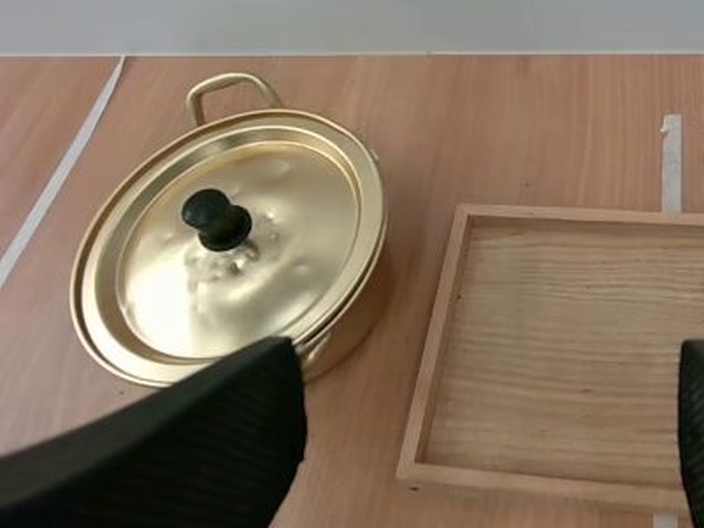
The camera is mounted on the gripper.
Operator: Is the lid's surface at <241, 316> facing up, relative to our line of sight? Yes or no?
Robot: Yes.
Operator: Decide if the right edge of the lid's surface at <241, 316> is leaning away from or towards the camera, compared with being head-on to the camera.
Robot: Towards.
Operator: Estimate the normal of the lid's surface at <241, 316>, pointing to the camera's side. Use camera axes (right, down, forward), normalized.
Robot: [-0.38, -0.46, -0.80]
